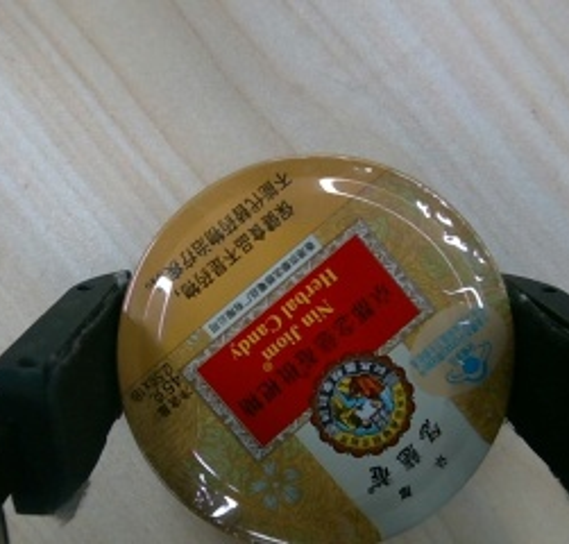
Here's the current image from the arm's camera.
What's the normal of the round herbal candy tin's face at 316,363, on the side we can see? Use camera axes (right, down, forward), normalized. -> (0.05, -0.01, -1.00)
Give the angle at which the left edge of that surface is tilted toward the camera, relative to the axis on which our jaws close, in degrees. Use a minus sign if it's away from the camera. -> 0
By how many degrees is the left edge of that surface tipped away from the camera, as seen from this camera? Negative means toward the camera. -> -6
